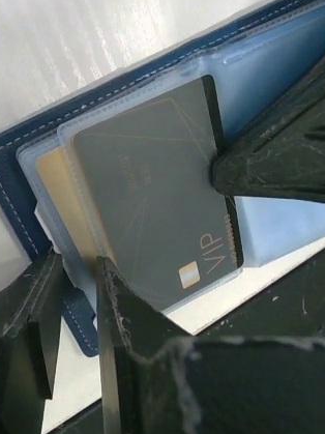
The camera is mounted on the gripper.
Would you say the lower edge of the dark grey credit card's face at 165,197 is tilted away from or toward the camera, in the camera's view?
Away from the camera
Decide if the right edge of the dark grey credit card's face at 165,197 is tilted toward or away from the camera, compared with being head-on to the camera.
Away from the camera
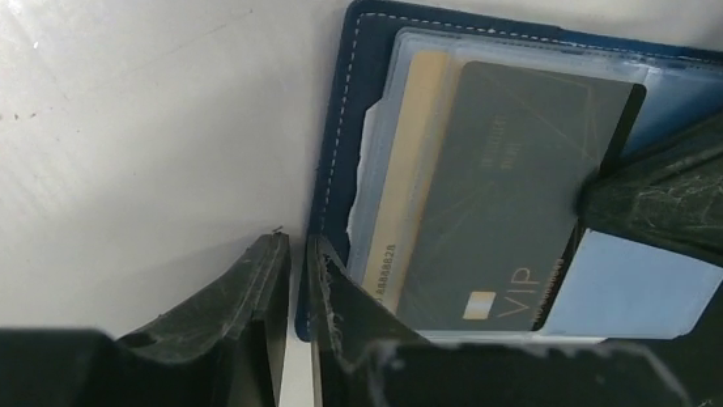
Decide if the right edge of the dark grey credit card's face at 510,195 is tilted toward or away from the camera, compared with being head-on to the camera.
Away from the camera
